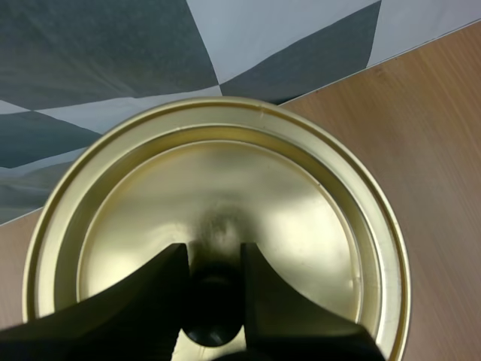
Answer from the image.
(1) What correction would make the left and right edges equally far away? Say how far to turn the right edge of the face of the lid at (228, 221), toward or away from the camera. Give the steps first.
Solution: Normal (right, down, forward): [-0.03, -0.13, -0.99]
Result: Turn it 4 degrees away from the camera.
